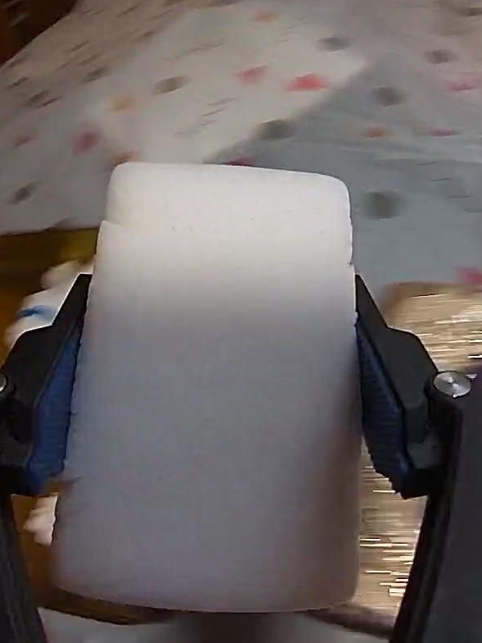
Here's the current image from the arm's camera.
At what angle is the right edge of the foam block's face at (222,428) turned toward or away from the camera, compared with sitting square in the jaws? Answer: 5 deg away from the camera
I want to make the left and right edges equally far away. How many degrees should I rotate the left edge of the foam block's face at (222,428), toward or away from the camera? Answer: Turn it 6 deg away from the camera
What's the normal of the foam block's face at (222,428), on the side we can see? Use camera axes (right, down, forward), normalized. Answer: (0.13, -0.30, -0.95)
